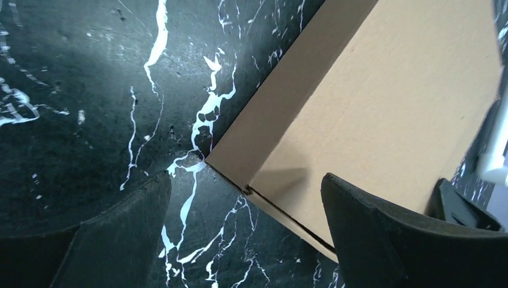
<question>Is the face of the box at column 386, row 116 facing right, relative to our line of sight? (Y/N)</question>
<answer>Y</answer>
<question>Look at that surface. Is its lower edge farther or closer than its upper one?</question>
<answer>Farther.</answer>
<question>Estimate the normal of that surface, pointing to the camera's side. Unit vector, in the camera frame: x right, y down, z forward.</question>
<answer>[0.53, 0.20, -0.83]</answer>
